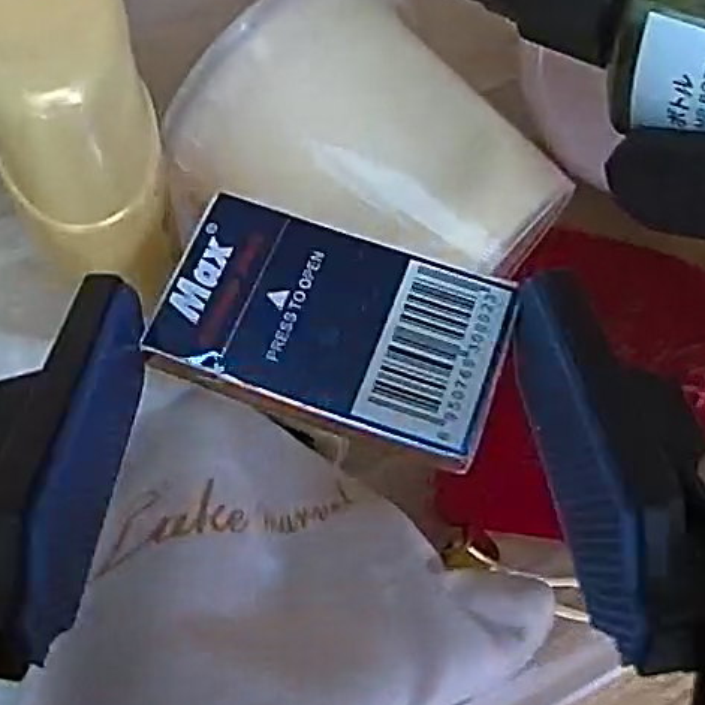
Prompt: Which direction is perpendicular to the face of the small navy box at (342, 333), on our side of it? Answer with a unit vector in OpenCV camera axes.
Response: x=0.00, y=-0.34, z=-0.94

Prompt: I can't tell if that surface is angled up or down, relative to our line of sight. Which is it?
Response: Up

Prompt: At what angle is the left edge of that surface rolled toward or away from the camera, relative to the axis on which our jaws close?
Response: 2° away

